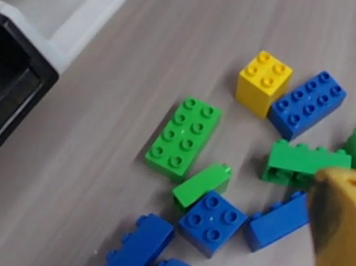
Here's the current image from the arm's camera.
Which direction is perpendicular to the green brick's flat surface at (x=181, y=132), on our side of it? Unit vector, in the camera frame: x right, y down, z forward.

x=-0.02, y=-0.43, z=-0.90

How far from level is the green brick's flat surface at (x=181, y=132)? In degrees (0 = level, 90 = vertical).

1°.

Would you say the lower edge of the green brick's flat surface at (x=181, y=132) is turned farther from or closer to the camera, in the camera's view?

Closer.

